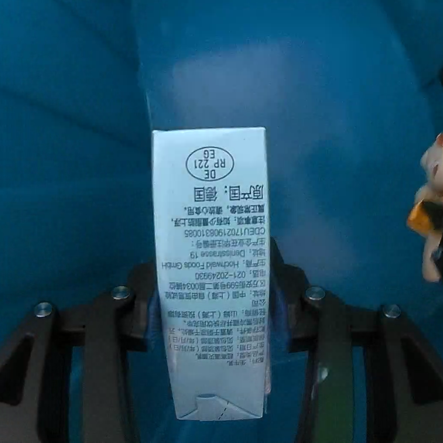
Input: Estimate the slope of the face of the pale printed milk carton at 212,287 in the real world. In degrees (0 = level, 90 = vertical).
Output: 10°.
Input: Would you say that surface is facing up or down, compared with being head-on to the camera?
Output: Down.
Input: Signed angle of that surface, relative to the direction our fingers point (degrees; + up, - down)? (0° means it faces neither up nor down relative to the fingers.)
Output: 19
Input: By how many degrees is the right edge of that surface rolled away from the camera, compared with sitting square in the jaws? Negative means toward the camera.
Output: -1
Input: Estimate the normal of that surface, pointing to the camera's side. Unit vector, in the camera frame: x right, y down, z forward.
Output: x=0.02, y=0.11, z=-0.99
